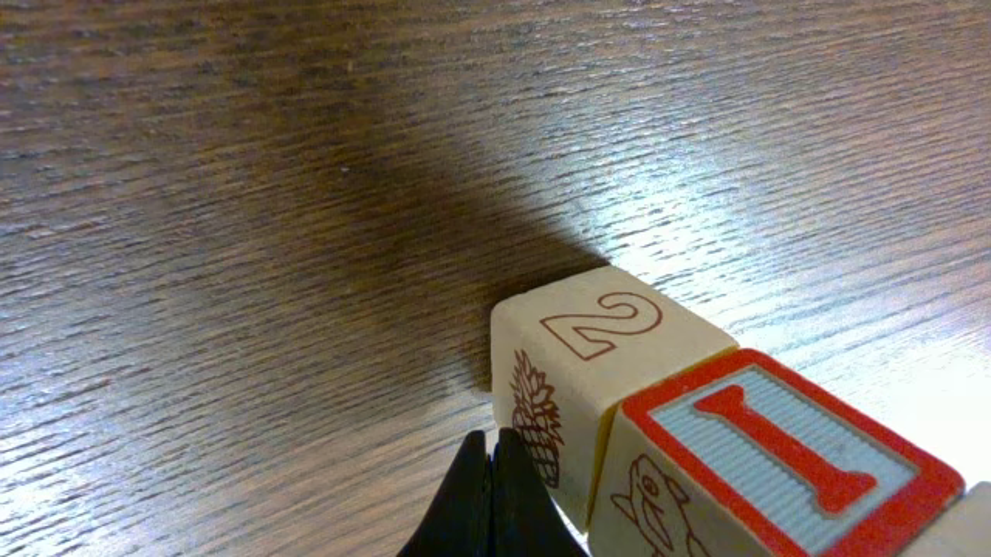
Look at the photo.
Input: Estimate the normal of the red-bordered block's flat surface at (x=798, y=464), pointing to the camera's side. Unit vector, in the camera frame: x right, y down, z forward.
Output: x=0.01, y=-0.82, z=-0.57
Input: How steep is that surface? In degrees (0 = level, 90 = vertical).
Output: 84 degrees
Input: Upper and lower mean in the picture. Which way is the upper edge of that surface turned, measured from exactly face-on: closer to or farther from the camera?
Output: farther
